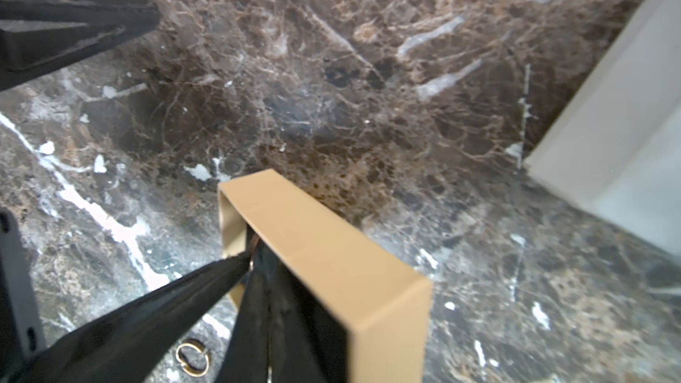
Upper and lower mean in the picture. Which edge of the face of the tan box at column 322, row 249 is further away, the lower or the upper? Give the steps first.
Normal (right, down, forward): (0.02, -0.91, -0.42)
Result: upper
